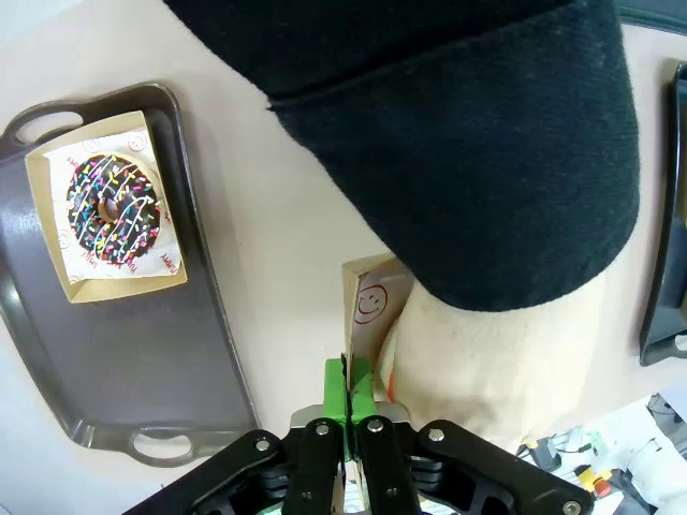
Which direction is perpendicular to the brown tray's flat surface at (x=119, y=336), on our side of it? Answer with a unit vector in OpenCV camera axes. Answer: x=0.05, y=0.37, z=-0.93
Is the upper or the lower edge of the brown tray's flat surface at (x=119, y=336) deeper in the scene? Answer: Lower
